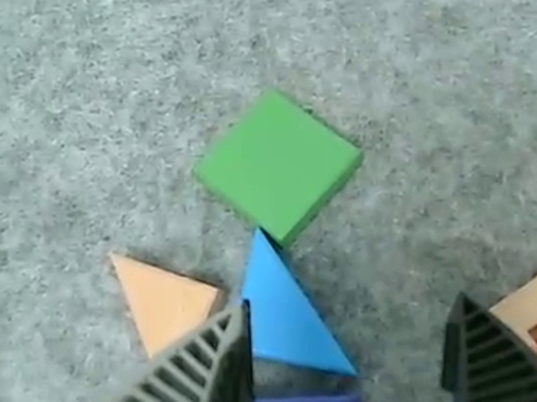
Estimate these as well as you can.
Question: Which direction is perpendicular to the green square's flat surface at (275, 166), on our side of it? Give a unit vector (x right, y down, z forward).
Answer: [-0.15, -0.35, -0.92]

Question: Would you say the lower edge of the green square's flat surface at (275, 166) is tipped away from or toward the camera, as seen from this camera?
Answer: toward

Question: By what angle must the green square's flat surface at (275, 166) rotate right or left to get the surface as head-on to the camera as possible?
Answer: turn it 9° right

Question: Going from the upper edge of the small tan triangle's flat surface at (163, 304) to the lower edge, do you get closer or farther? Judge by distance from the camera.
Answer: closer

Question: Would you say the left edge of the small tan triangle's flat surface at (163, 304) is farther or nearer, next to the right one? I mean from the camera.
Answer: farther

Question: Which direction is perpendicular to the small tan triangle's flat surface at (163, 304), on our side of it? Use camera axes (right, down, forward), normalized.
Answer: [-0.28, -0.27, -0.92]

